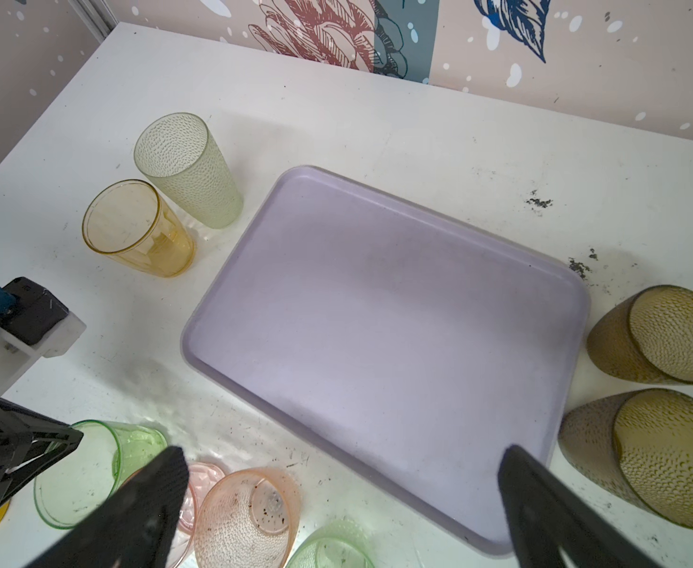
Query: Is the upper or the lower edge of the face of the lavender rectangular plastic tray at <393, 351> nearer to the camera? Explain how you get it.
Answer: Normal (right, down, forward): [-0.10, -0.34, -0.93]
Result: lower
